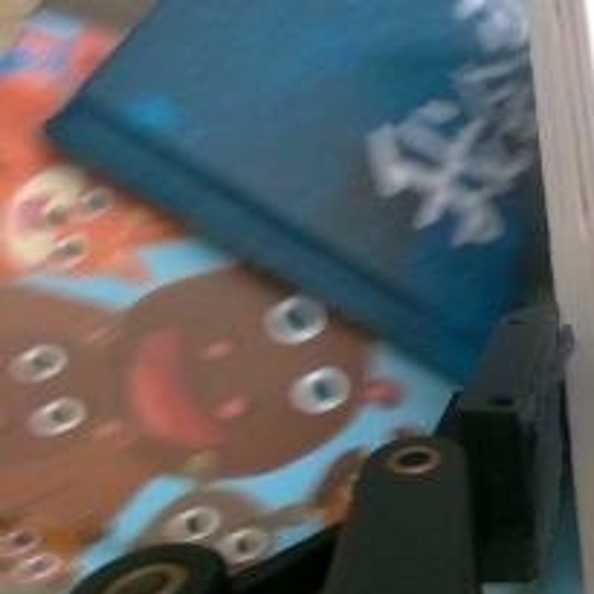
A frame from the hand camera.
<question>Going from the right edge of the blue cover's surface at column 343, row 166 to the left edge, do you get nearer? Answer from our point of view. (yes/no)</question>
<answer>Yes.</answer>
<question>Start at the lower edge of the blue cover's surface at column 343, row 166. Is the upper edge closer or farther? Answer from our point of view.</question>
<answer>Farther.</answer>
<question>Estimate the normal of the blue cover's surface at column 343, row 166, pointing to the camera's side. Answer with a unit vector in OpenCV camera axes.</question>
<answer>x=0.12, y=-0.18, z=-0.98</answer>
